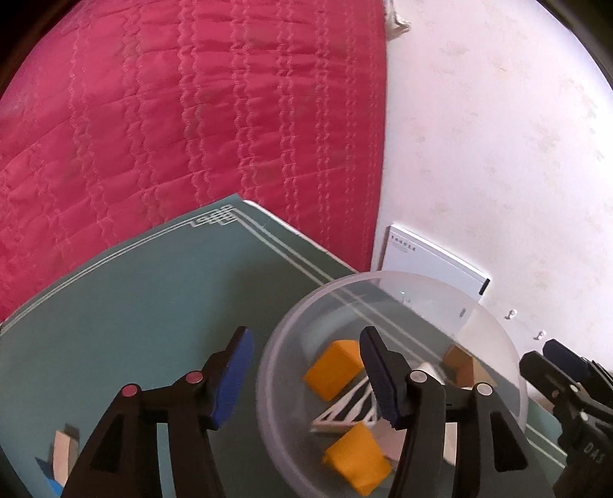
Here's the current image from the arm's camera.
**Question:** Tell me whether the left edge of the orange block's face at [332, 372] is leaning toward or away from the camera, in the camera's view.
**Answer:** Away.

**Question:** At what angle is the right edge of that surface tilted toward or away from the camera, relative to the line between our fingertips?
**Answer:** Toward by 31°.

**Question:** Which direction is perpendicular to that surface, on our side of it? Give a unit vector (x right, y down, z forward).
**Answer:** [-0.51, -0.38, -0.77]

